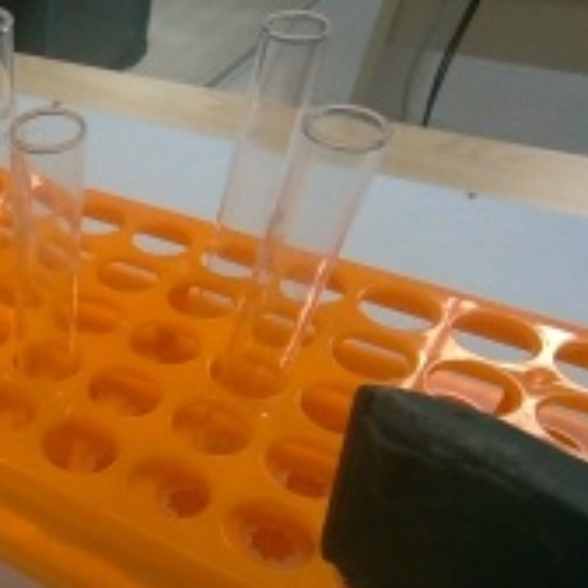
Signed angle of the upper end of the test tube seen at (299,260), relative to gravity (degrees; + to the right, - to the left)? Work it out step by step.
Ends: upper (350,107); lower (253,397)
Axis, lower to upper (right, down, forward): x=0.19, y=-0.68, z=-0.71
Up: x=0.22, y=-0.80, z=-0.56
Result: 0
